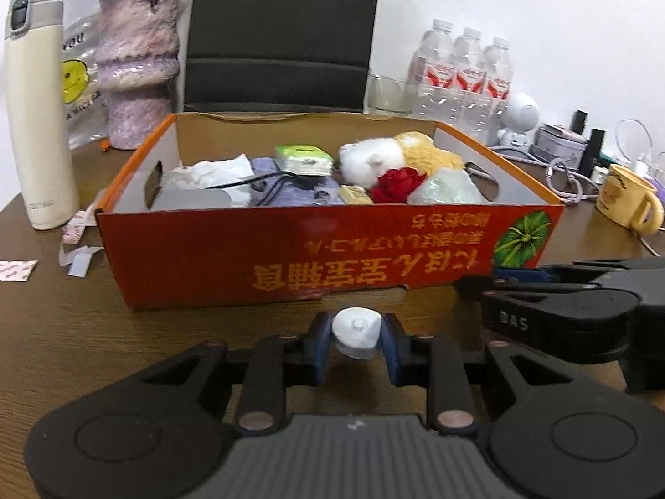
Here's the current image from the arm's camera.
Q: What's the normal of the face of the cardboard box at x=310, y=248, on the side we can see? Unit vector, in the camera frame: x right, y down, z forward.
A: x=0.22, y=0.61, z=-0.76
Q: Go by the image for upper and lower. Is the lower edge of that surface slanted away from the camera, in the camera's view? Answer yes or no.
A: Yes.
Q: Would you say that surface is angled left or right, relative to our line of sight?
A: Right.
